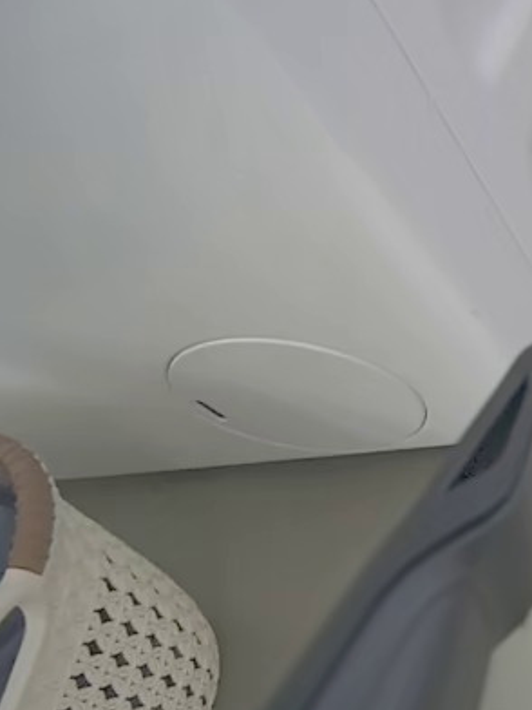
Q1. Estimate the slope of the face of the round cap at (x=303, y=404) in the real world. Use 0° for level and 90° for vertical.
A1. 88°

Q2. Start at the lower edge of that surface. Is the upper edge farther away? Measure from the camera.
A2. nope

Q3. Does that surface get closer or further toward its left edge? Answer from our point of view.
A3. further

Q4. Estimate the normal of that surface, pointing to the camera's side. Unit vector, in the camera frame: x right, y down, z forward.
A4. (-0.25, 0.86, -0.44)

